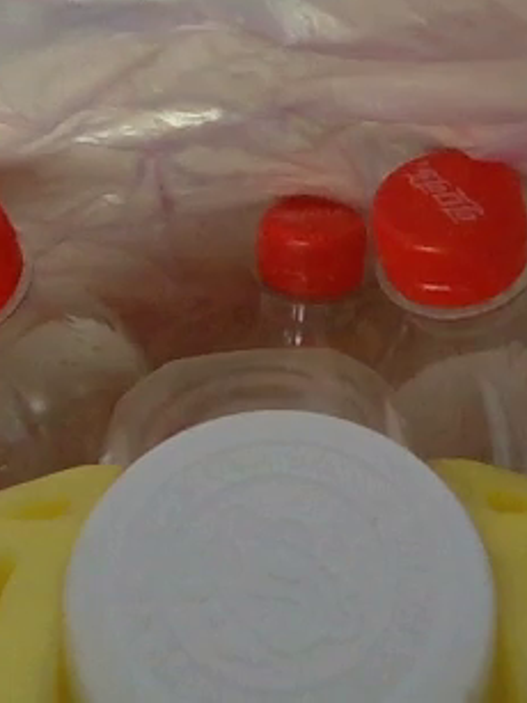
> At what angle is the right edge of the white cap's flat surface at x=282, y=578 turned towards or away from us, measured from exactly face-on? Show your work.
Normal (right, down, forward): x=-0.02, y=-0.65, z=-0.76
Result: 0 degrees
